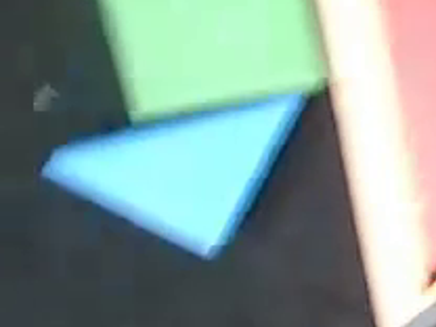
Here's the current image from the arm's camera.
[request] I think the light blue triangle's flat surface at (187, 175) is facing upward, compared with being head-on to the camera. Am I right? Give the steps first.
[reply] Normal (right, down, forward): (-0.35, 0.27, -0.90)
Result: no
